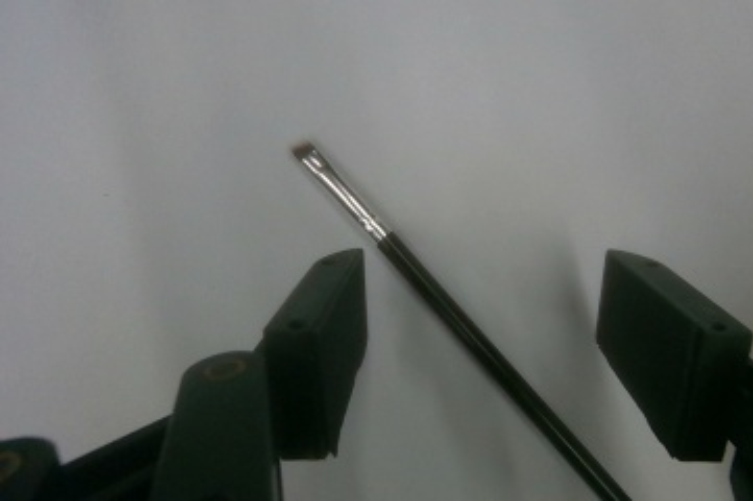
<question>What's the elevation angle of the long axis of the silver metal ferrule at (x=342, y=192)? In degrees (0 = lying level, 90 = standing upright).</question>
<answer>0°</answer>
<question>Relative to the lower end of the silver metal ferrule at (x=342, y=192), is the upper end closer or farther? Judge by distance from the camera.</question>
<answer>farther</answer>
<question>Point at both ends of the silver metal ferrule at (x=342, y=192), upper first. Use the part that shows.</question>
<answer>(x=297, y=145) and (x=384, y=237)</answer>
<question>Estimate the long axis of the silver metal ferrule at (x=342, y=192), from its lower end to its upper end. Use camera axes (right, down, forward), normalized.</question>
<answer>[-0.68, -0.72, 0.15]</answer>
